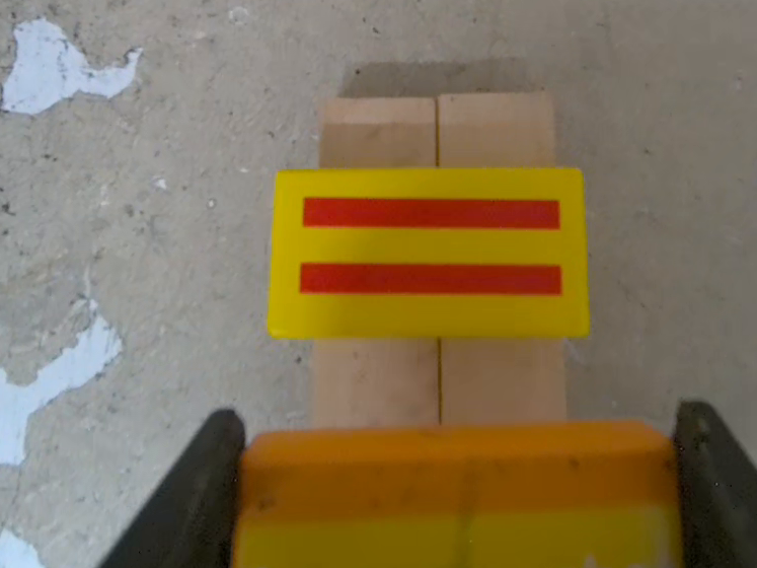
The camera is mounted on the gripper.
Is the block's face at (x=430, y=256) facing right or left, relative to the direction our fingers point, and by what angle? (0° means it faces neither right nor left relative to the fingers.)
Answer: Right by 1°
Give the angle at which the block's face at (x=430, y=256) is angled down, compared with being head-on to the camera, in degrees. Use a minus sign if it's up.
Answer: 3
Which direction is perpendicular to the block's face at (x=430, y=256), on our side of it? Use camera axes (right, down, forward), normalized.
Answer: [-0.07, 0.08, -0.99]
